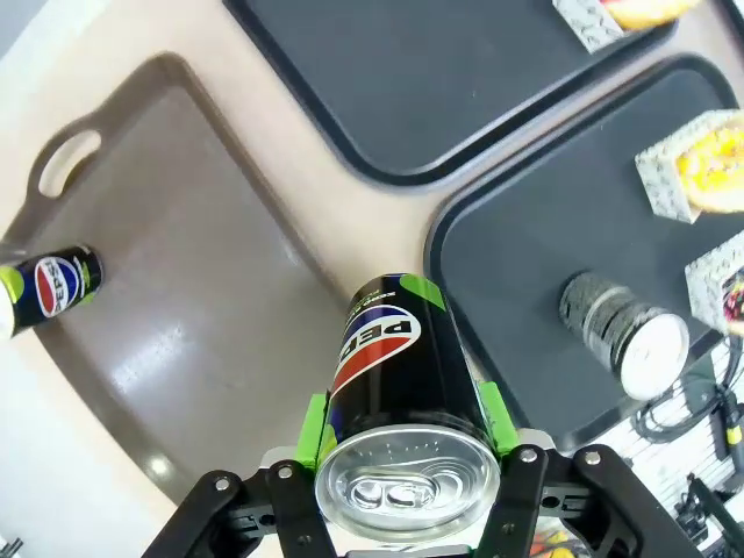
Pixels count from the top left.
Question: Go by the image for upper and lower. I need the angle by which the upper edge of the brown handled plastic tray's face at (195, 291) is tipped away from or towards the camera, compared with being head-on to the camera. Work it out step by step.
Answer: Normal (right, down, forward): (-0.03, 0.26, -0.96)
Result: 19 degrees towards the camera

